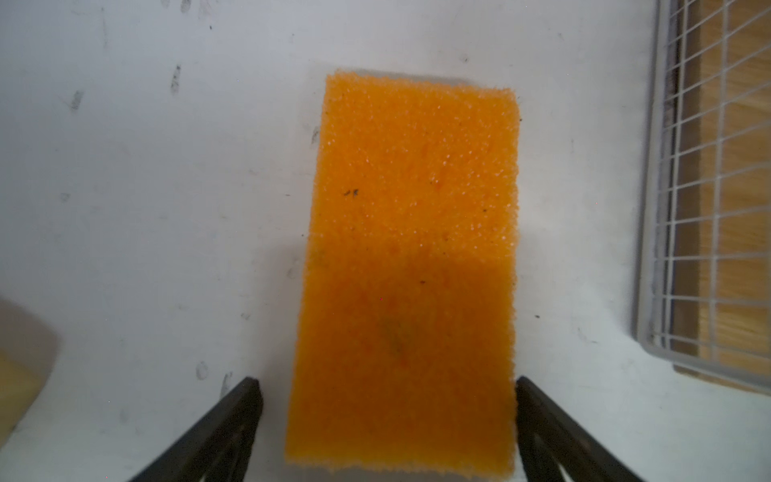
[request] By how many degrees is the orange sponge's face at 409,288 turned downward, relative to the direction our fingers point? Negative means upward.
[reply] -34
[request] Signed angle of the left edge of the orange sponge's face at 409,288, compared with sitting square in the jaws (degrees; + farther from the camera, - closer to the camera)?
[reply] -2
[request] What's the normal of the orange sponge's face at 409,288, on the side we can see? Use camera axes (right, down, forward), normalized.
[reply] [0.04, -0.11, -0.99]
